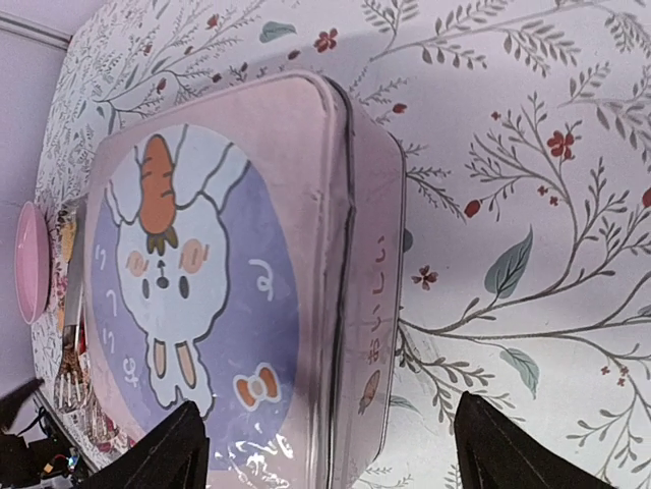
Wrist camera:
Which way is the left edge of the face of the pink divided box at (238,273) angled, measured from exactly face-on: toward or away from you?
away from me
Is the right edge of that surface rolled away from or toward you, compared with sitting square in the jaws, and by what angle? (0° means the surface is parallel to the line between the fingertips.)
toward me by 29 degrees
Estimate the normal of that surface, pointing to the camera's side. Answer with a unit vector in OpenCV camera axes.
[-0.50, -0.01, -0.87]
